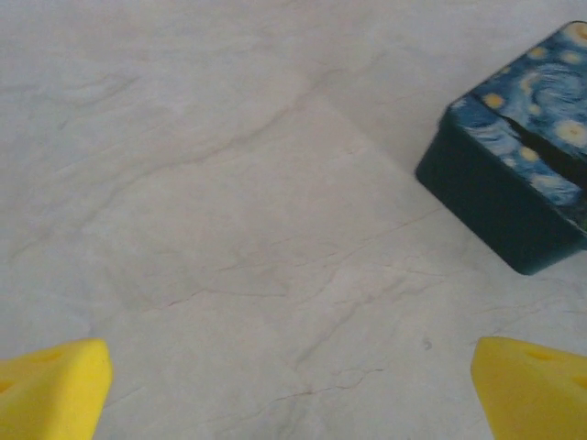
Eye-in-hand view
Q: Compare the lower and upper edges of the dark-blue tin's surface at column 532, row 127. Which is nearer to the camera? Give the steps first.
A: Normal (right, down, forward): (0.03, -0.42, -0.91)
Result: Lower.
